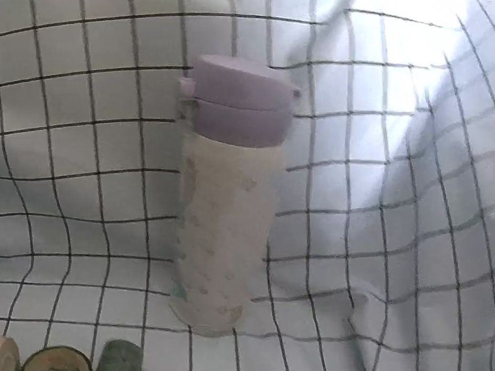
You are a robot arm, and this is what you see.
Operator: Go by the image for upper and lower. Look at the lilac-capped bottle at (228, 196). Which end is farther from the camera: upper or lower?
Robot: the lower end
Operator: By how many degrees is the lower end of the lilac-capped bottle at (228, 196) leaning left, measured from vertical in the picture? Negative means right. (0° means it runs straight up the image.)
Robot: 8
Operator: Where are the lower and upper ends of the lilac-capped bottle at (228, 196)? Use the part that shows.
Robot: (205, 336) and (242, 58)
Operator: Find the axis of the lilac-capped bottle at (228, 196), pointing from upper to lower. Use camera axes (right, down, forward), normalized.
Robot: [-0.16, 0.89, 0.43]
